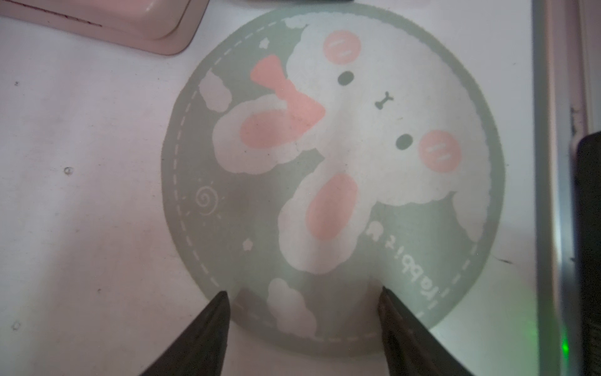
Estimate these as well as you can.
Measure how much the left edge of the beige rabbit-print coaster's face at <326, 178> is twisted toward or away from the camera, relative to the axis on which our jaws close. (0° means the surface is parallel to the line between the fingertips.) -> away by 4°
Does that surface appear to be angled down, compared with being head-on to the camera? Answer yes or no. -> no
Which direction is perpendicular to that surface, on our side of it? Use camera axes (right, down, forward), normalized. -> [-0.07, -0.16, -0.98]
